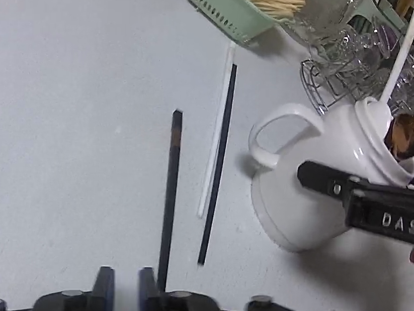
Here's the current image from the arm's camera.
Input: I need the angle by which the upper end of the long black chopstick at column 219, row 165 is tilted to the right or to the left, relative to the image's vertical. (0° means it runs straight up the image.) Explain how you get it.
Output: Ends: upper column 234, row 64; lower column 200, row 265
Result: right by 10 deg
